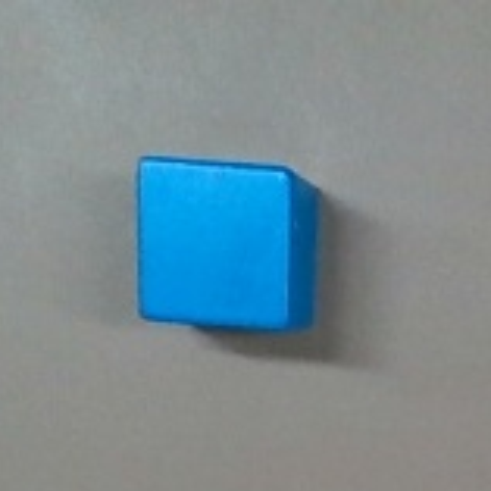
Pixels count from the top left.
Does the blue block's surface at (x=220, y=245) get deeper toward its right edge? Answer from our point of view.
No.
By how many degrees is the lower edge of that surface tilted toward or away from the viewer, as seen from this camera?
1° toward the viewer.
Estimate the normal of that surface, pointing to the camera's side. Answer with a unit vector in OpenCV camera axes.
[-0.18, -0.02, -0.98]
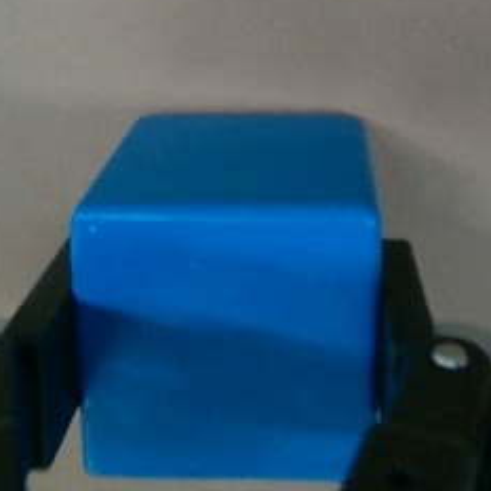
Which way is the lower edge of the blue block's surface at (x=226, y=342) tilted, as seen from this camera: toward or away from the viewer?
Away from the viewer.
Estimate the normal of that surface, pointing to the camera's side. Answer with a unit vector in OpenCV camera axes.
[-0.05, 0.41, -0.91]
